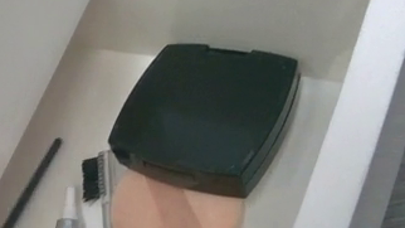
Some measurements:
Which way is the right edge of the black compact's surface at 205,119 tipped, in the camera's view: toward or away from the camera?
toward
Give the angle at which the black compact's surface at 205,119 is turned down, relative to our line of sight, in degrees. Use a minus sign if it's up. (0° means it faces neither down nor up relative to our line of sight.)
-35
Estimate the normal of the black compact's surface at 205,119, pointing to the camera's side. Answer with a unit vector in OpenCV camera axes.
(-0.22, -0.57, -0.80)
